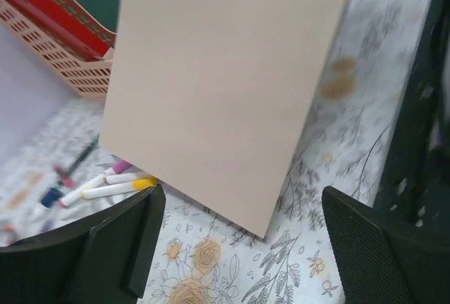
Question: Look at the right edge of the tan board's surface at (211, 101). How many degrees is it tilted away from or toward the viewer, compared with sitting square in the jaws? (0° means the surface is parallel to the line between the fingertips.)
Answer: toward by 28 degrees

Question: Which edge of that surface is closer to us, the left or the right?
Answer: right

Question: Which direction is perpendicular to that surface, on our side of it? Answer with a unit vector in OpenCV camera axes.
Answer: (-0.54, 0.02, -0.84)

